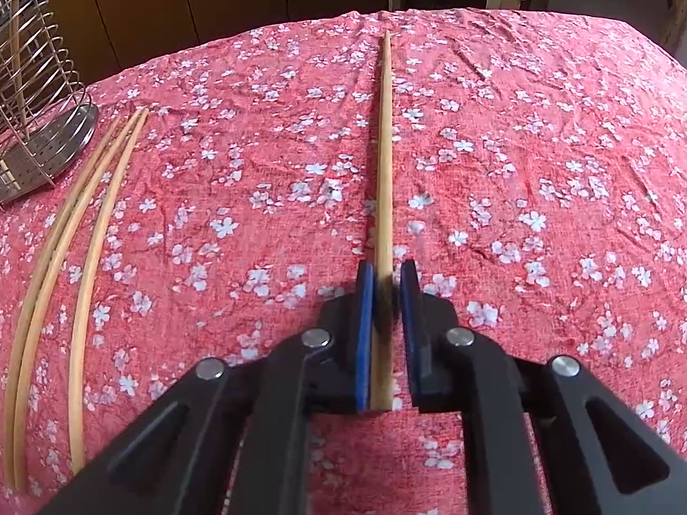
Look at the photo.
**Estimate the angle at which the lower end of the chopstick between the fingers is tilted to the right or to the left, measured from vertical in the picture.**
1° left

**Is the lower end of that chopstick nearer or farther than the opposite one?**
Nearer

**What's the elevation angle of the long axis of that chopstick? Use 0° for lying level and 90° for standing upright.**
0°

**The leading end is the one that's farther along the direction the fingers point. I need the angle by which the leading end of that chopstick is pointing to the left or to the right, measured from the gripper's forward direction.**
1° right

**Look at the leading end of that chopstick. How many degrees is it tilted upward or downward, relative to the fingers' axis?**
35° up

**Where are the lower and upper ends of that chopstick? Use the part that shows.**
(382, 410) and (387, 31)

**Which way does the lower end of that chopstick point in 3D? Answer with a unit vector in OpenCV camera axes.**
(-0.08, 0.88, -0.47)

